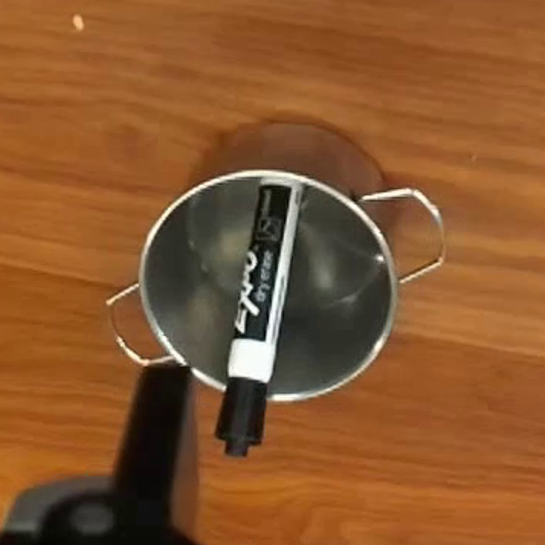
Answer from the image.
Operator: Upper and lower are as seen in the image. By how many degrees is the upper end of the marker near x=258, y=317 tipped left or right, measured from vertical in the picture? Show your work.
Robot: Ends: upper x=282, y=179; lower x=235, y=456
Result: 10° right
